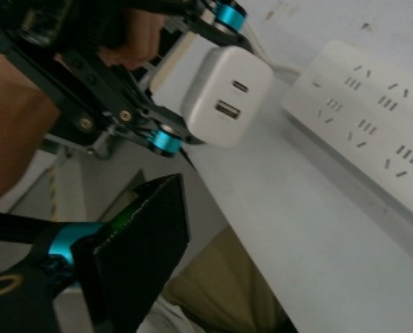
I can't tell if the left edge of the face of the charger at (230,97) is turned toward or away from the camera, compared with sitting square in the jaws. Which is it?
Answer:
Toward.
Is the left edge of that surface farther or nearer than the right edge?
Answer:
Nearer.
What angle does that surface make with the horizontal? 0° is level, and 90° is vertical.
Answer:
67°.
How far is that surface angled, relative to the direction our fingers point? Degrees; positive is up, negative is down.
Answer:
-1
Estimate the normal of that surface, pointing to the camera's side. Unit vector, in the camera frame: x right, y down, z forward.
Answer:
x=0.09, y=0.31, z=-0.95
